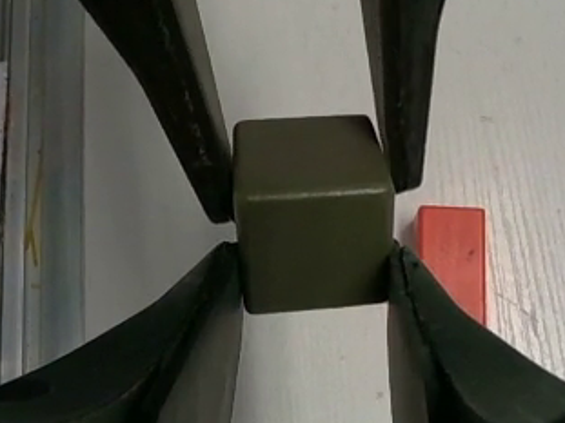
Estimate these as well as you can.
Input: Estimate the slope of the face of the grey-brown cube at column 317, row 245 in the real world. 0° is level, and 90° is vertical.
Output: 47°.
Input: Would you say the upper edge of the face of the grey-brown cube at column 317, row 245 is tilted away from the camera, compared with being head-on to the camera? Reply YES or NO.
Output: NO
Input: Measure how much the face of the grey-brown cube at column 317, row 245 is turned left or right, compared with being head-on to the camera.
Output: 7° right.
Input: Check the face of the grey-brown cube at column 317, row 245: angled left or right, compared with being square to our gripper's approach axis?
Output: Right.
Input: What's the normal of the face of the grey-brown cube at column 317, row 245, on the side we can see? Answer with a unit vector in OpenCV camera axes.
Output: x=0.06, y=0.54, z=-0.84
